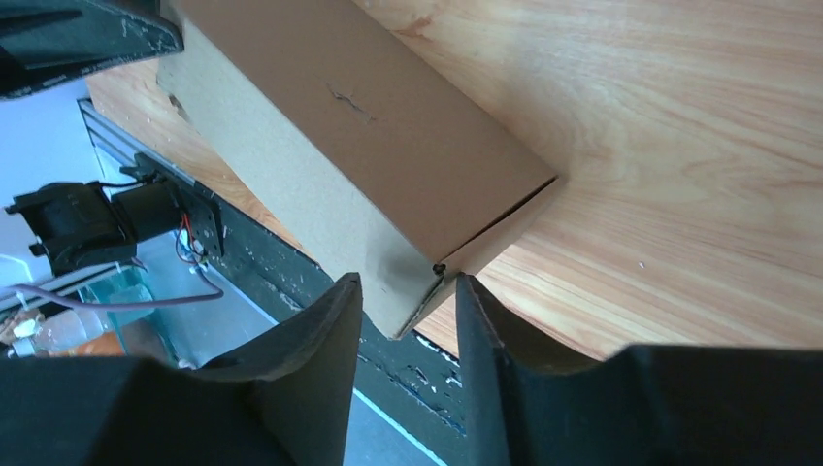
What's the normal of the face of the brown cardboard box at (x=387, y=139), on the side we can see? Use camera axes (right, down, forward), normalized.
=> [0.30, -0.58, -0.76]
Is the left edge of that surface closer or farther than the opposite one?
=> Closer
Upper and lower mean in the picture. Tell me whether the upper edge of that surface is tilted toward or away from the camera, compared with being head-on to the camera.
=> Away
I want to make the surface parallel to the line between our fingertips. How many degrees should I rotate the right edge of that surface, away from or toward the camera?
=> Turn it 18° toward the camera
